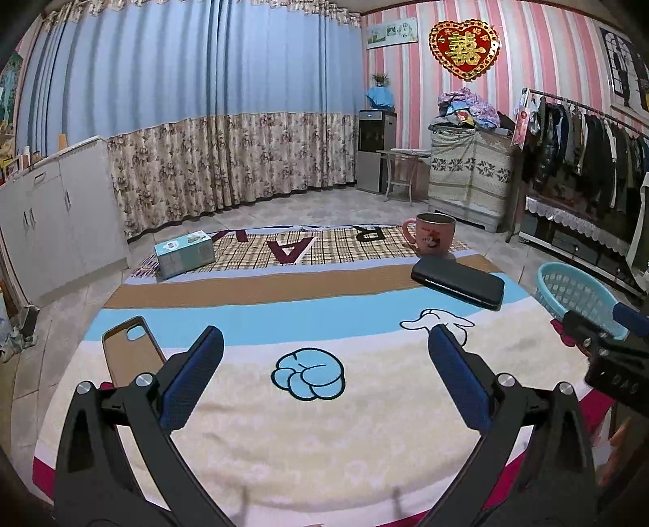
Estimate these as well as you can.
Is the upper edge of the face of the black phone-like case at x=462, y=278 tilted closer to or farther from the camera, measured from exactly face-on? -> farther from the camera
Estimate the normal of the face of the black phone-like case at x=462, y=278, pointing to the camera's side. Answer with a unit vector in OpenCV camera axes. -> [-0.05, -0.85, -0.53]
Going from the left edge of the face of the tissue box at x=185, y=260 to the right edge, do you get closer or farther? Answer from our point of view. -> farther
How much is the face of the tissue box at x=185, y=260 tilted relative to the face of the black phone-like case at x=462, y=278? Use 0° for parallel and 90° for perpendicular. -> 83 degrees
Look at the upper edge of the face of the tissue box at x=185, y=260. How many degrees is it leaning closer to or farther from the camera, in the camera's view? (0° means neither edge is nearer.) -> 15 degrees closer to the camera
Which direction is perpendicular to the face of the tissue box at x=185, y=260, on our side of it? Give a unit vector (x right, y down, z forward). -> [0.65, 0.26, -0.71]
